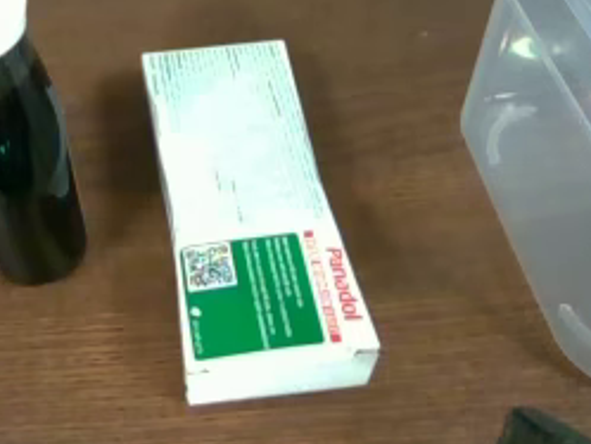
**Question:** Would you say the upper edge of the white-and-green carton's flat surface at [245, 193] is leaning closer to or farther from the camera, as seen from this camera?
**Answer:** Farther

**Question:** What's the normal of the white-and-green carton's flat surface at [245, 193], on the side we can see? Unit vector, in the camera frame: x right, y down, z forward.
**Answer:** x=0.07, y=-0.57, z=-0.82

